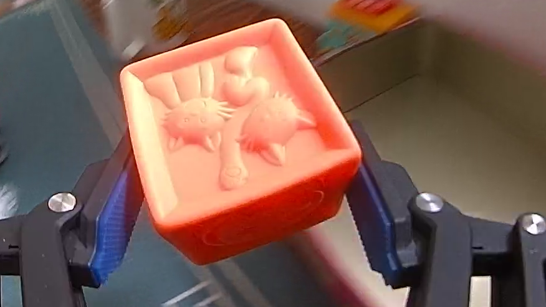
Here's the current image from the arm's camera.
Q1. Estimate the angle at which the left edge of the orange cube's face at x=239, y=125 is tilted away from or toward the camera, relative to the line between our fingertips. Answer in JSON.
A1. {"direction": "away", "degrees": 4}

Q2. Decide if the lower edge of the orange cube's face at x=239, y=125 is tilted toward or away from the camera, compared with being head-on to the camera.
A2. toward

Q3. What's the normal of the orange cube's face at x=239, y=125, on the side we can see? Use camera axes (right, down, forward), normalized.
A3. x=-0.01, y=-0.42, z=-0.91

